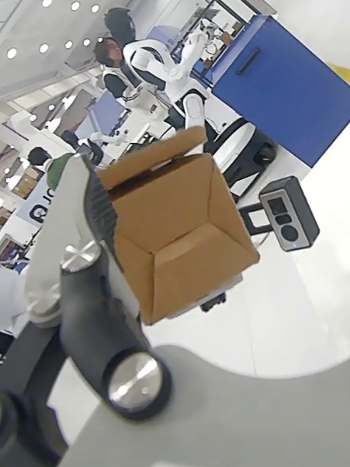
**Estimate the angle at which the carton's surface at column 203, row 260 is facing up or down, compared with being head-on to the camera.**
19° down

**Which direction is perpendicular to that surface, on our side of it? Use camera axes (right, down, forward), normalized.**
x=0.09, y=0.26, z=-0.96

